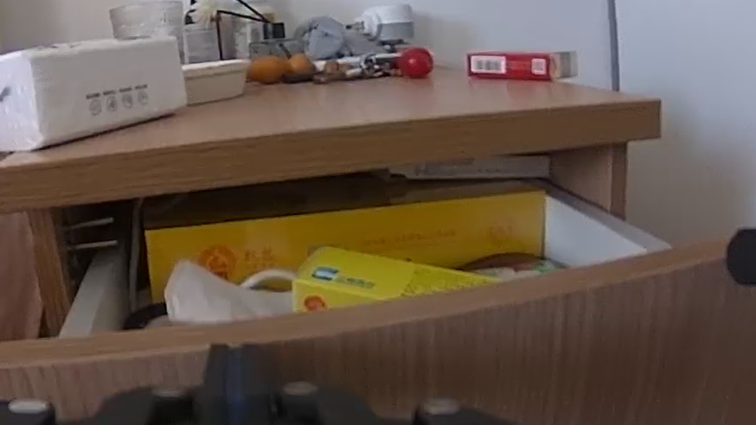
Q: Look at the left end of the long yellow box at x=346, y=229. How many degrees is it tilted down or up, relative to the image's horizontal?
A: Down by 4 deg.
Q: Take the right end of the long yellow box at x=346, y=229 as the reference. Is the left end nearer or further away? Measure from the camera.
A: Nearer.
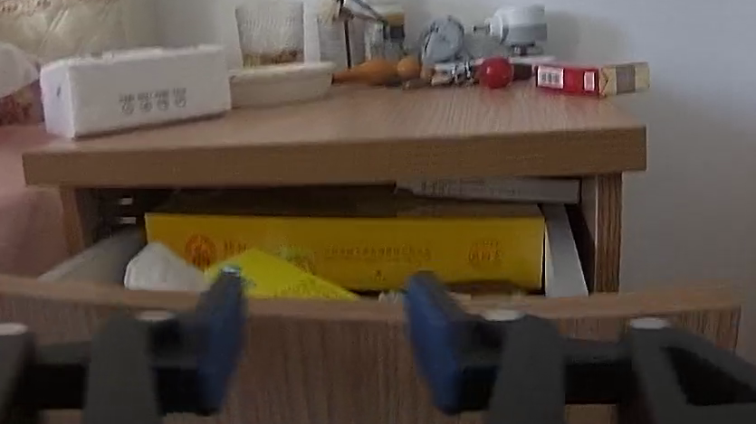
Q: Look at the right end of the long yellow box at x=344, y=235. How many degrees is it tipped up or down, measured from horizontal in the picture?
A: Down by 4 deg.
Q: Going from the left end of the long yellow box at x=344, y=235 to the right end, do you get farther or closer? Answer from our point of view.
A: Closer.
